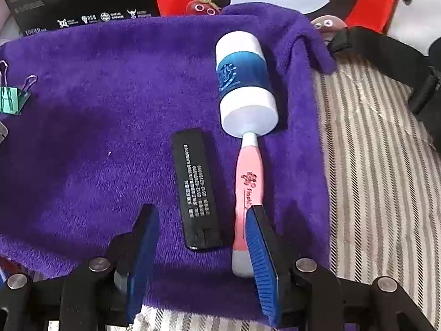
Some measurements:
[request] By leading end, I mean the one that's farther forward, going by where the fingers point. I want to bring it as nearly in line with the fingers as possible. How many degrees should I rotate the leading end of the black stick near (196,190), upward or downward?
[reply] Turn it 42 deg downward.
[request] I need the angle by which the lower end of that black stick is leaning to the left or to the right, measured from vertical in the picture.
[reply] 8 deg to the right.
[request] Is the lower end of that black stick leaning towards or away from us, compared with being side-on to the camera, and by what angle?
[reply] 25 deg towards us.
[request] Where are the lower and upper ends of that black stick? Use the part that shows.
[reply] (204,250) and (187,129)
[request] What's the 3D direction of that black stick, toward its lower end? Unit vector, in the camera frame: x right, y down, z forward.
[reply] (0.17, 0.87, -0.47)
